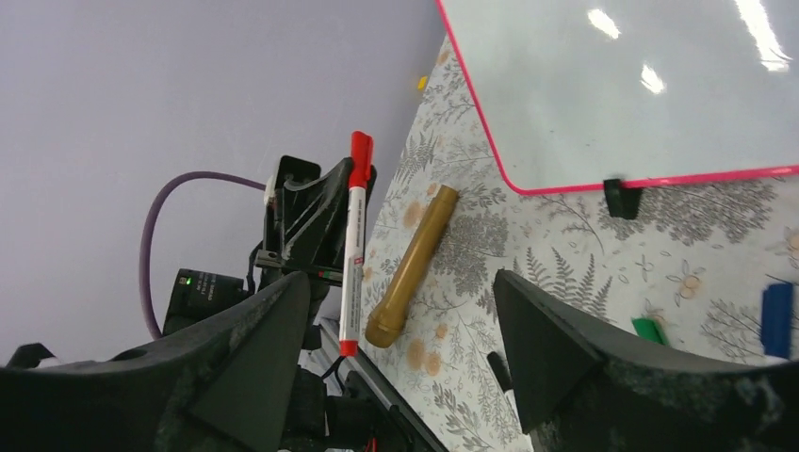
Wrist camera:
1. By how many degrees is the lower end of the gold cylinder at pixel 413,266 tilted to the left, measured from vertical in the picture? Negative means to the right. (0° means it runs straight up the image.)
25
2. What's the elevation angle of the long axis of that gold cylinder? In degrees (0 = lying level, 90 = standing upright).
3°
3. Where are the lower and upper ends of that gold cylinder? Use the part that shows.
375,346 and 450,187
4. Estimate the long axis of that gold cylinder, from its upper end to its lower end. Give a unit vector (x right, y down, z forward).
[-0.43, 0.90, 0.02]
